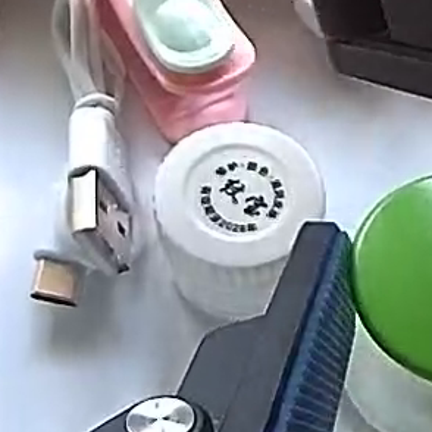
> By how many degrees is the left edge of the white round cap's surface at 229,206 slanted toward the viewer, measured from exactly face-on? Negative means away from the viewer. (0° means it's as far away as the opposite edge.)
-2
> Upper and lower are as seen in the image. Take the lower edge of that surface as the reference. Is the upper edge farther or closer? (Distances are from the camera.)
Farther
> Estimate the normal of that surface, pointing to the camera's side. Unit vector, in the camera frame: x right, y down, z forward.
x=-0.04, y=-0.48, z=-0.87
